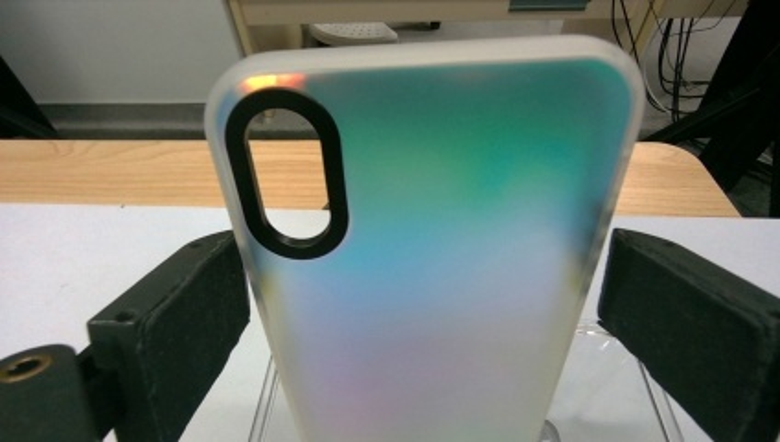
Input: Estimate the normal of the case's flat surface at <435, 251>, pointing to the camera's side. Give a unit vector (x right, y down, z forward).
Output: (0.03, 0.53, -0.85)
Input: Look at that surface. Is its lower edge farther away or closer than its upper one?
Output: farther away
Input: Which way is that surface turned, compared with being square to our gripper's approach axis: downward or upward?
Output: downward
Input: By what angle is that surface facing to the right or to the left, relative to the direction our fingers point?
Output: to the right by 1°
